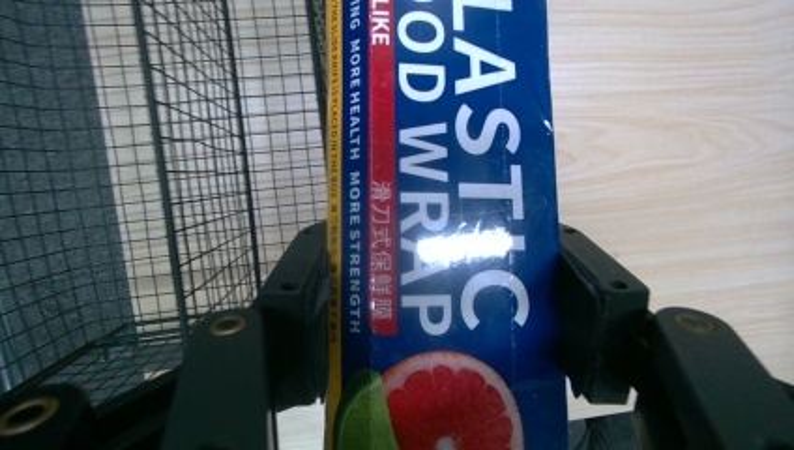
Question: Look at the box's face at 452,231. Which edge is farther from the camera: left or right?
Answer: The right edge.

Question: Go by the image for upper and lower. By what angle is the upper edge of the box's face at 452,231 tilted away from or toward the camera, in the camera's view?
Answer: 6 deg away from the camera.

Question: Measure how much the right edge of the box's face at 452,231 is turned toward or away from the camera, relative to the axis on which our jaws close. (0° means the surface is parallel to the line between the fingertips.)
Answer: 10 deg away from the camera.

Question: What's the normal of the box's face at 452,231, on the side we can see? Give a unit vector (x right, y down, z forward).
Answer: x=0.17, y=-0.12, z=-0.98

